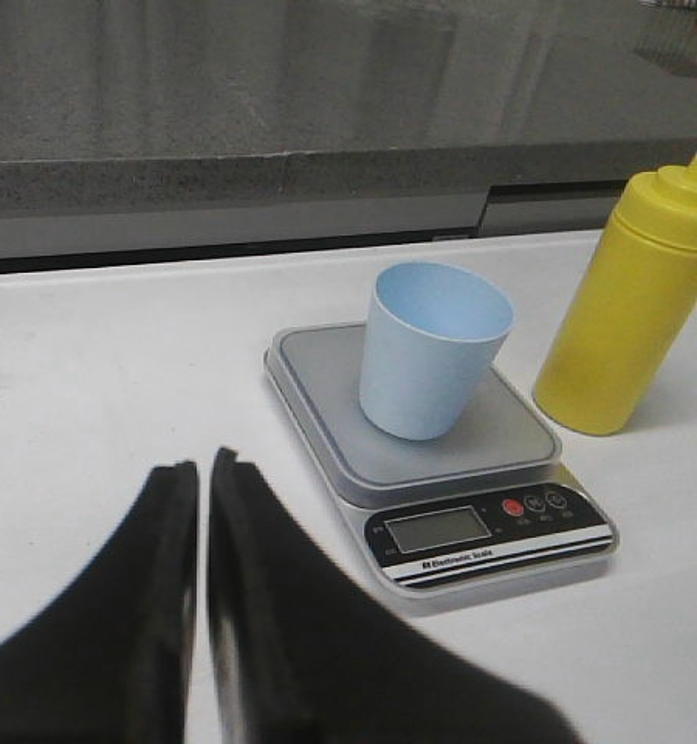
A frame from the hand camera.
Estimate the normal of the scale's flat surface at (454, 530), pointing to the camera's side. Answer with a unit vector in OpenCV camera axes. (0.24, -0.69, -0.68)
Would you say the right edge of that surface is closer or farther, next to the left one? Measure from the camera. farther
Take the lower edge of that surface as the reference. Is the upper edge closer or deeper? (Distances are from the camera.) deeper
